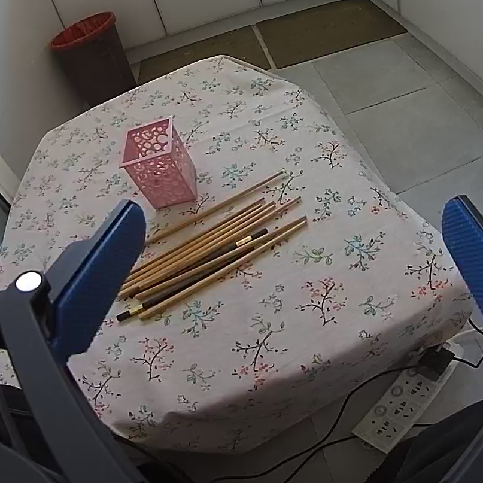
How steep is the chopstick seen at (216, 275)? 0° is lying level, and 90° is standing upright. 1 degree
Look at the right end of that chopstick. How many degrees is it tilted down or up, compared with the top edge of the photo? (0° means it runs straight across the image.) Up by 31 degrees
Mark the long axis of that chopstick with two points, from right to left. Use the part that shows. (306, 217) and (123, 326)
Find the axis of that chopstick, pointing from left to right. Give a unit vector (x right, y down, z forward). x=0.84, y=-0.54, z=0.05
